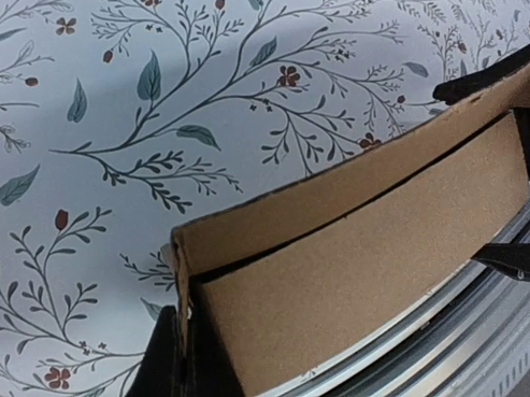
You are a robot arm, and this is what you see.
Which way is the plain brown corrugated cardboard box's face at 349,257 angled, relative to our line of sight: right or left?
right

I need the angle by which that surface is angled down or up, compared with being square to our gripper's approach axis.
up by 35°

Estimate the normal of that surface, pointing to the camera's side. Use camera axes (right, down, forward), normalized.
x=0.34, y=0.00, z=-0.94

